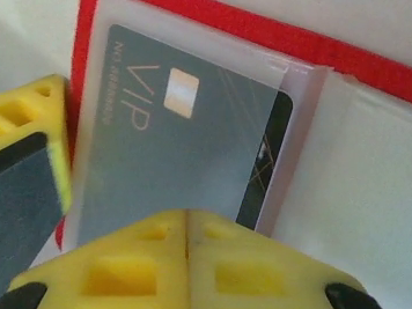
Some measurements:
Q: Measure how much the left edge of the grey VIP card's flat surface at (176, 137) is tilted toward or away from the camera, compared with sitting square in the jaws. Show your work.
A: Normal (right, down, forward): [-0.53, 0.29, -0.79]
Line between the fingertips: [1.00, 0.00, 0.05]
Result: Away from the camera by 35 deg.
